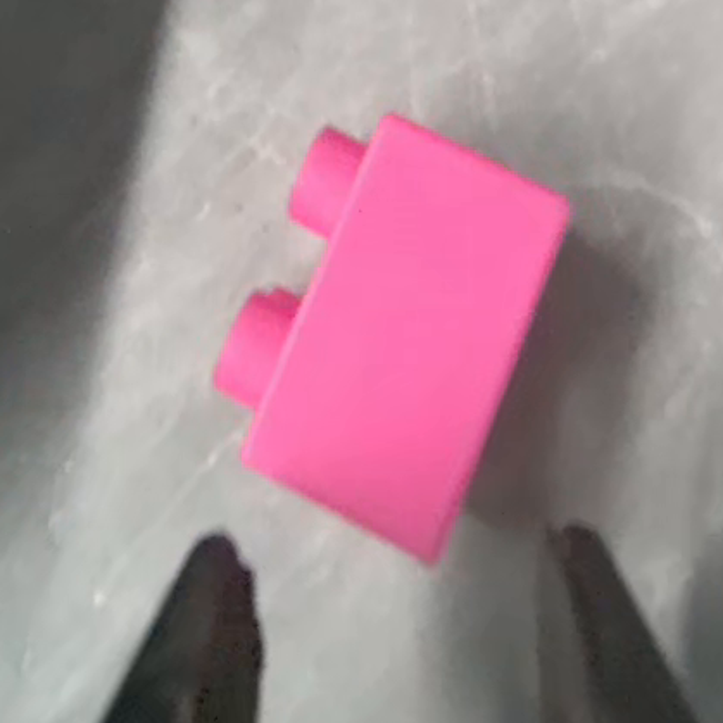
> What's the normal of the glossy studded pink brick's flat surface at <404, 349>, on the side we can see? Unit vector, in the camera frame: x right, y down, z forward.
[0.03, 0.11, -0.99]
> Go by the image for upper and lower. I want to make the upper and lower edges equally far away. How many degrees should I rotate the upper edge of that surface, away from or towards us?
turn it away from us by 6°
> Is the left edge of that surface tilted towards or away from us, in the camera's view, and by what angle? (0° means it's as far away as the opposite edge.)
towards by 4°
